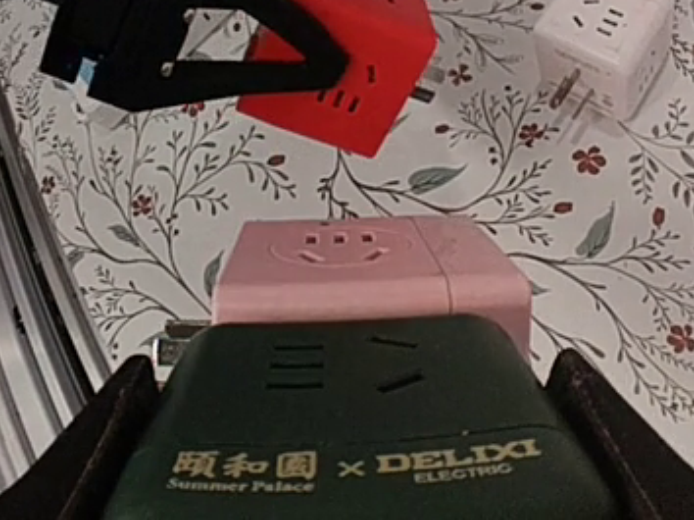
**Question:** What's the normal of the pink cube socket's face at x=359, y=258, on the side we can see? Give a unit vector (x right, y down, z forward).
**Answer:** [-0.02, -0.93, -0.38]

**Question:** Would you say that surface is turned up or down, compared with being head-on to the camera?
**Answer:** Up

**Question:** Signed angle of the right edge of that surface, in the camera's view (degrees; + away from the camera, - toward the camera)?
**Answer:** -3

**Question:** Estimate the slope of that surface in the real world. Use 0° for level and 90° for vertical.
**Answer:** 51°

